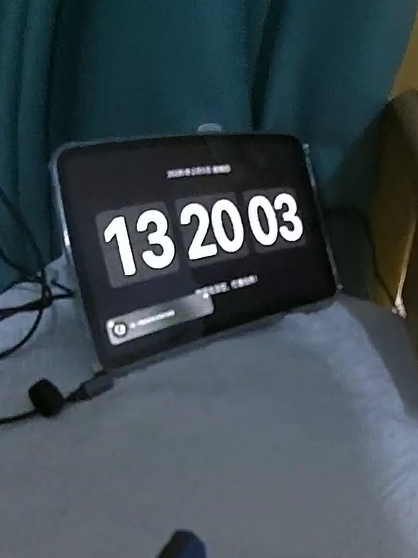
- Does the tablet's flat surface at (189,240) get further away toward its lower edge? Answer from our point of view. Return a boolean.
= False
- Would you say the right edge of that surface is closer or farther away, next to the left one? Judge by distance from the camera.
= Farther away.
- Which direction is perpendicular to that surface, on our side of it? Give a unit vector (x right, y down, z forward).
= x=0.47, y=-0.18, z=-0.86
